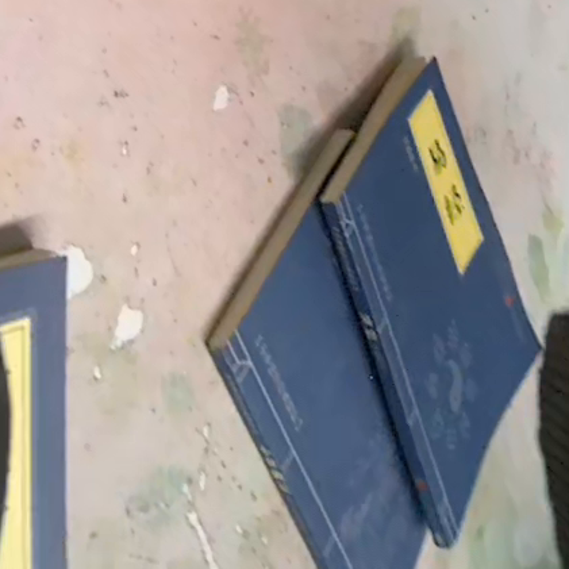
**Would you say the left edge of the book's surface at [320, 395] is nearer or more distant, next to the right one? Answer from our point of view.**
nearer

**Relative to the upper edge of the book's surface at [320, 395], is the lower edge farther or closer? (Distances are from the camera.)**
farther

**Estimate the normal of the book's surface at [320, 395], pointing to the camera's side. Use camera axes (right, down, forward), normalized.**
[0.77, 0.13, -0.63]

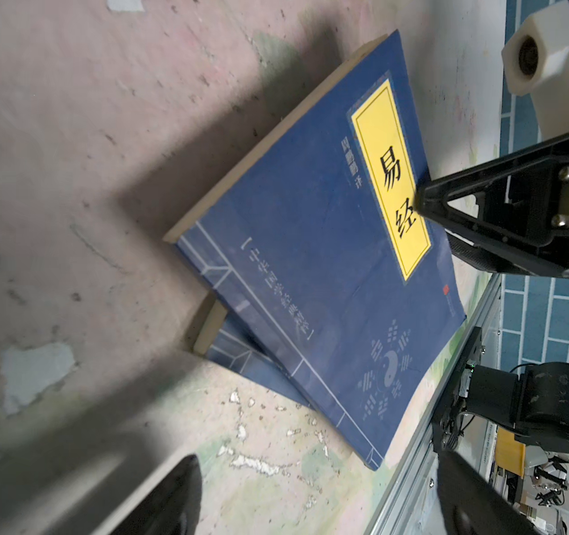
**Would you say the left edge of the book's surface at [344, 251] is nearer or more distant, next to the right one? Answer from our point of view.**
nearer

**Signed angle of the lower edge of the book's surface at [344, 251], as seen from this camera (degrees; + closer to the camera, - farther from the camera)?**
-6

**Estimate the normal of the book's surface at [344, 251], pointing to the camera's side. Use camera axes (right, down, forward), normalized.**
[0.62, 0.10, -0.78]

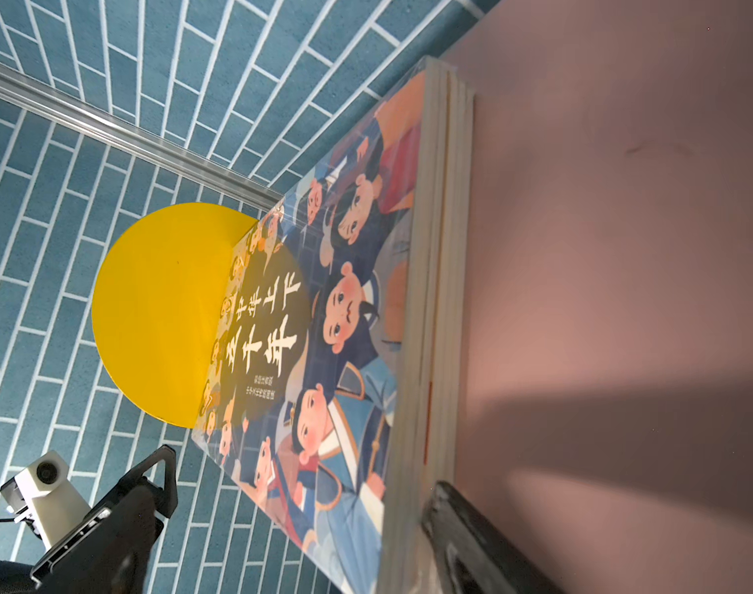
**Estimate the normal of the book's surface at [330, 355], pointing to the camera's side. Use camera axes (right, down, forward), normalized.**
[-0.74, -0.27, -0.61]

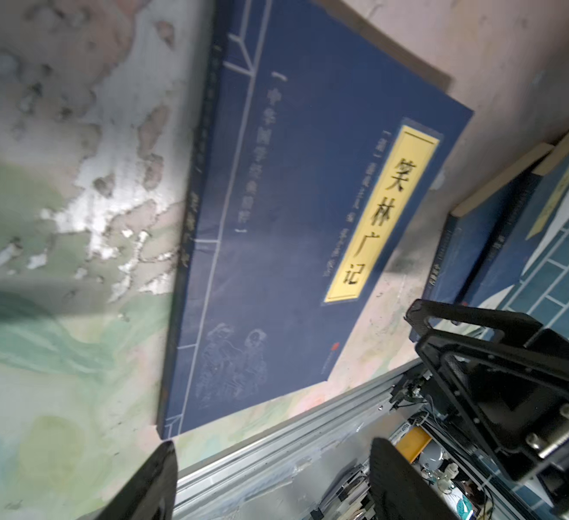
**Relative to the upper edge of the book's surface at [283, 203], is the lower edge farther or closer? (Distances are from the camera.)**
farther

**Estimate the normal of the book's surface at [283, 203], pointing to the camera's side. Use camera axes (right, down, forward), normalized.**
[0.54, 0.53, -0.65]

